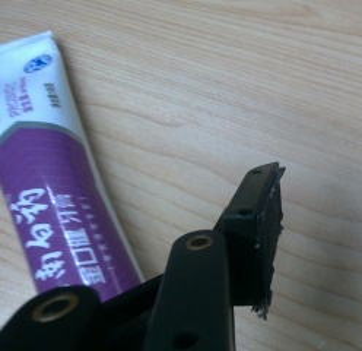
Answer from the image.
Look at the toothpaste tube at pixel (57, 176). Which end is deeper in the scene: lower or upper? The upper end
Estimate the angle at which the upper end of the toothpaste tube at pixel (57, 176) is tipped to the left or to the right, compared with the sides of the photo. 15° to the left
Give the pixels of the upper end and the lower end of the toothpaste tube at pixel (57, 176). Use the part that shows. (18, 31) and (91, 305)
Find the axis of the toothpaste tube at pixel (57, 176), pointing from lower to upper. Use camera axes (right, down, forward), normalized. [-0.33, -0.77, 0.55]
